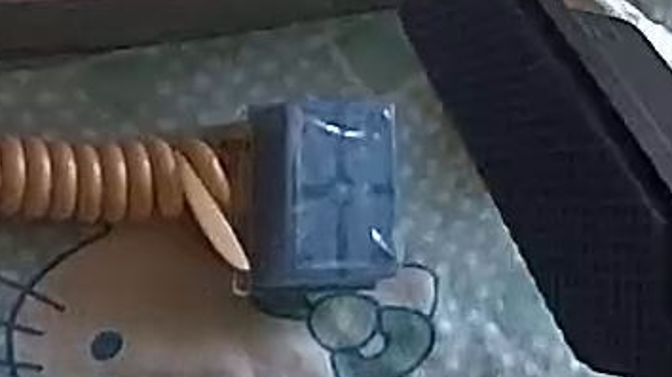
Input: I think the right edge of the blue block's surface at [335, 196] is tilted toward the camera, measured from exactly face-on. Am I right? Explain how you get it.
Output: Normal (right, down, forward): [0.47, -0.14, -0.87]
Result: No.
